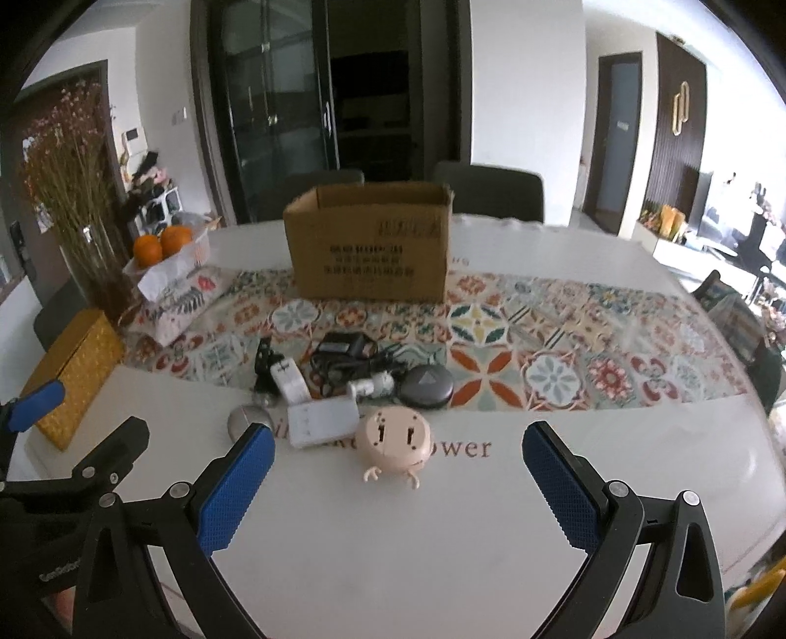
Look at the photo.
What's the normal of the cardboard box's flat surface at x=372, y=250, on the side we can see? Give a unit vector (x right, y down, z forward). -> x=-0.10, y=0.62, z=-0.77
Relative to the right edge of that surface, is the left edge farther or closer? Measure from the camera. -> farther
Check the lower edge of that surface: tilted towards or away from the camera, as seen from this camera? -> away
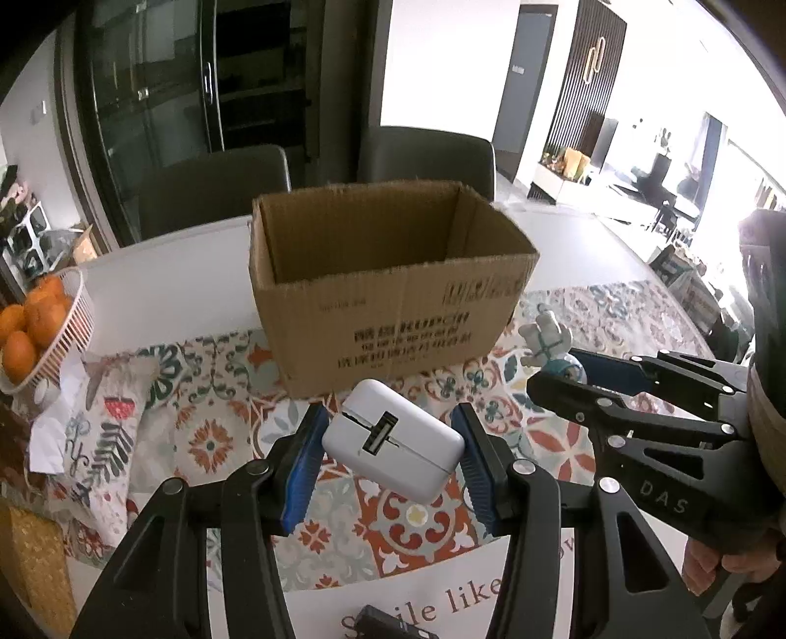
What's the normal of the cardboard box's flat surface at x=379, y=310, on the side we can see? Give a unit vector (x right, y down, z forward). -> x=0.30, y=0.73, z=-0.61
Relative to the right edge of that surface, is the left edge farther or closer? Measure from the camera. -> closer
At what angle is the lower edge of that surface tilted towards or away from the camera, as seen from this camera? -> 48° away
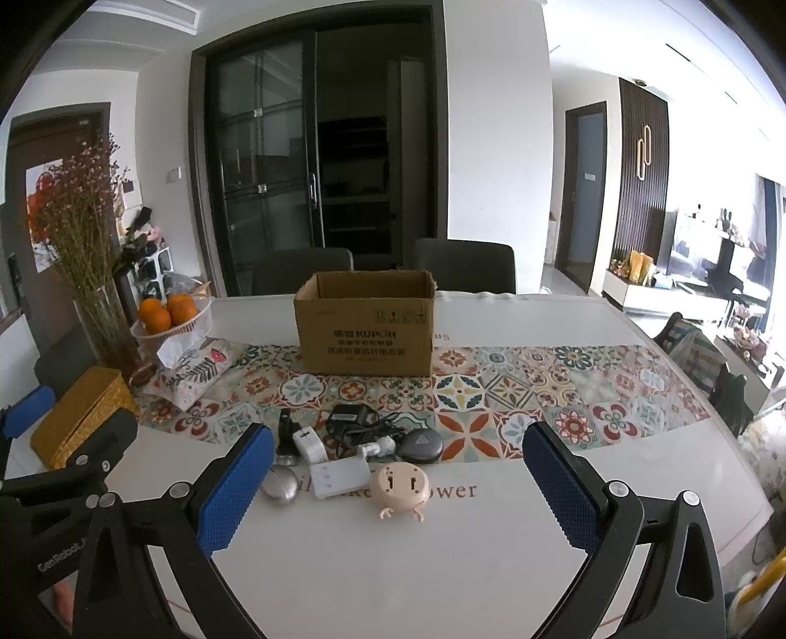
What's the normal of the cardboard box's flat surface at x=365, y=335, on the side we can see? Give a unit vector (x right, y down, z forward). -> x=-0.03, y=0.46, z=-0.89
